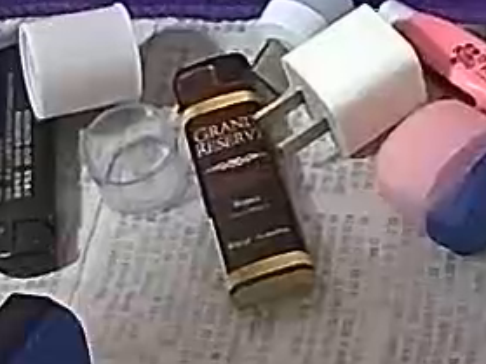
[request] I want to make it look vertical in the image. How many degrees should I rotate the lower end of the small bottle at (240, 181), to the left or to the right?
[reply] turn it left by 18°
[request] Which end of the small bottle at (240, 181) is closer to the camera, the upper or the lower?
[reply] lower
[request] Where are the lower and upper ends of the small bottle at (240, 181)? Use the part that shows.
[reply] (281, 302) and (202, 60)
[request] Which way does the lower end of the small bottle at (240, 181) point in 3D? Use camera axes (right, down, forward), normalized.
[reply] [0.25, 0.77, -0.58]
